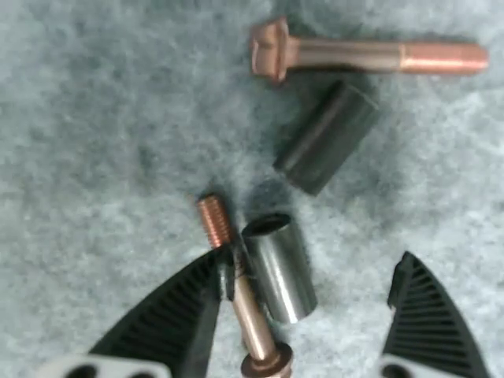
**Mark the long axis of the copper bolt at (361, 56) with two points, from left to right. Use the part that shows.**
(251, 51) and (488, 62)

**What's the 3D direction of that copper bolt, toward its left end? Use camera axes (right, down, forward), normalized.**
[-0.99, 0.00, -0.11]

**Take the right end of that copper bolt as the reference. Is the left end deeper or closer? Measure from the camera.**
Closer

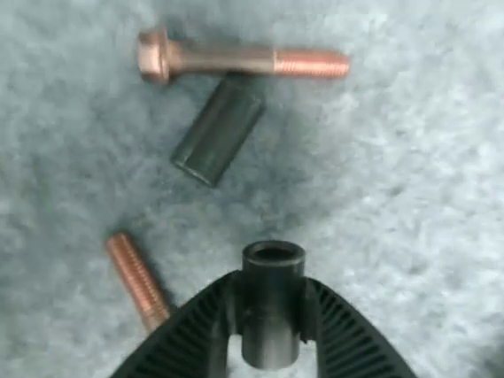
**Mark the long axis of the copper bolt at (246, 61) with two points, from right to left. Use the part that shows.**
(348, 66) and (137, 55)

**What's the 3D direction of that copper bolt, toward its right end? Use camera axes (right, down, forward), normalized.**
[0.98, -0.05, 0.19]

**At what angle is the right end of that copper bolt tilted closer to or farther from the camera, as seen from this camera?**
11 degrees farther

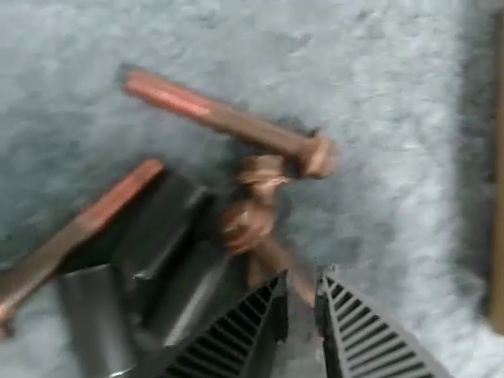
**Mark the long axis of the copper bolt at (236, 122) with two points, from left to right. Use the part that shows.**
(124, 77) and (334, 162)

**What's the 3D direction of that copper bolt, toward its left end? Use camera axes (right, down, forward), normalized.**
[-0.94, -0.34, -0.08]

